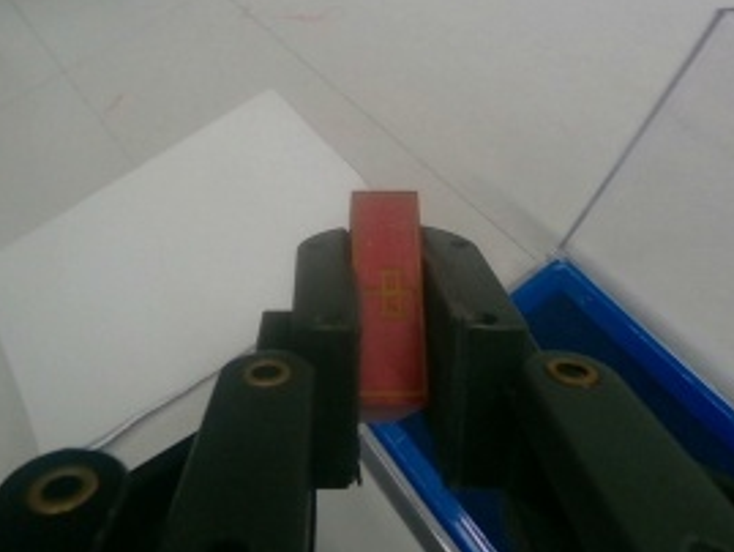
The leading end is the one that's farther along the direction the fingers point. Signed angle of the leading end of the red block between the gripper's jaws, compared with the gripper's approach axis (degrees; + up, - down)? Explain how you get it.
Ends: upper (386, 191); lower (394, 419)
Axis, lower to upper (right, down, forward): x=-0.02, y=-0.92, z=0.39
Fingers: x=-0.06, y=-0.36, z=0.93
Result: 46
